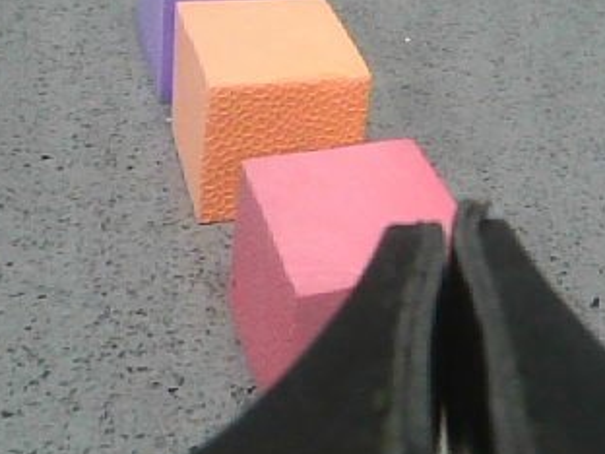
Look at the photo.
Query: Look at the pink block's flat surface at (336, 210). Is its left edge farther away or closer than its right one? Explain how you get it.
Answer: Normal (right, down, forward): x=0.08, y=-0.75, z=-0.66
Result: closer
